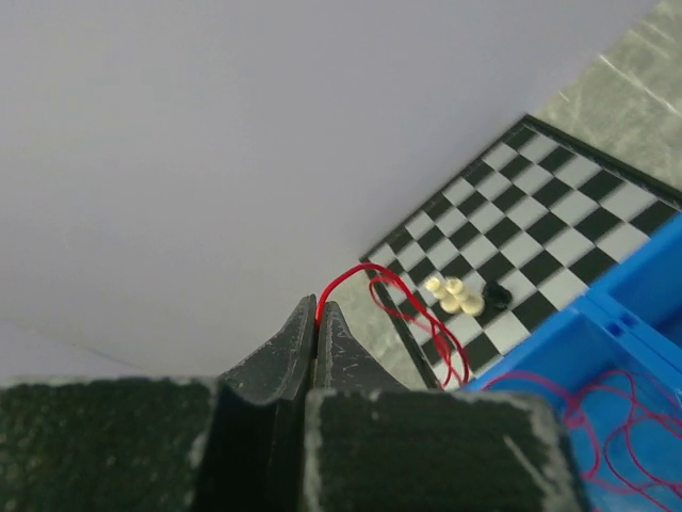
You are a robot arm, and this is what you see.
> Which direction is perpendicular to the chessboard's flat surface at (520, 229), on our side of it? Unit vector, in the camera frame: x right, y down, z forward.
(-0.62, -0.51, -0.60)
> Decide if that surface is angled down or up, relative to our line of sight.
up
